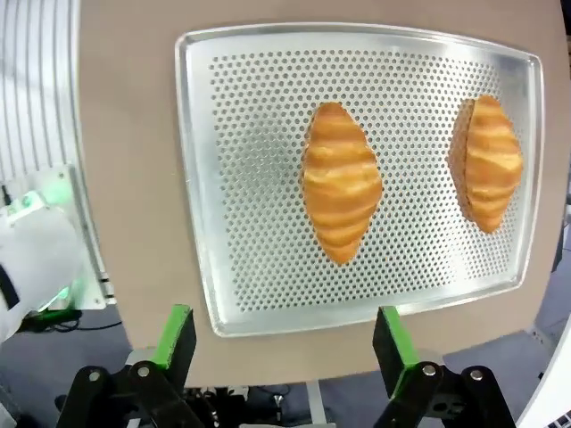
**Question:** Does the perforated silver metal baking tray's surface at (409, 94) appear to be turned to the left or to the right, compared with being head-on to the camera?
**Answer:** Right

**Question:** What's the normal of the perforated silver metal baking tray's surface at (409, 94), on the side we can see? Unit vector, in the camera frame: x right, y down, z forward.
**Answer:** x=0.08, y=0.28, z=-0.96

